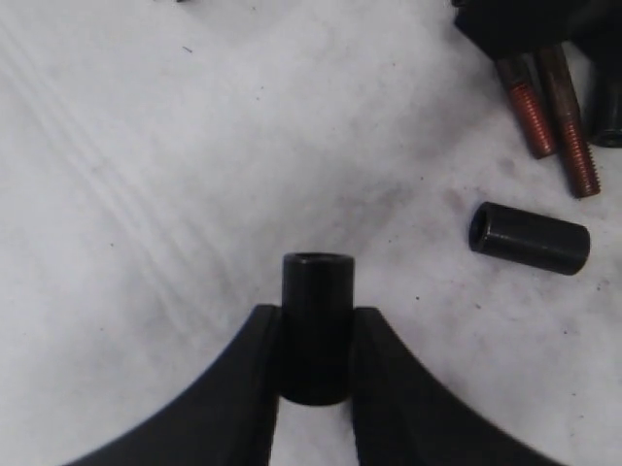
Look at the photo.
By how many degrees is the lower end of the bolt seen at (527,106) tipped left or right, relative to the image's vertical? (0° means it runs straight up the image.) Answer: 22° right.
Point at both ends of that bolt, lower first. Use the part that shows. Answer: (547,156) and (507,55)
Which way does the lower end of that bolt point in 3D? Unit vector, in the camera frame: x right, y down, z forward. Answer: x=0.32, y=0.95, z=-0.06
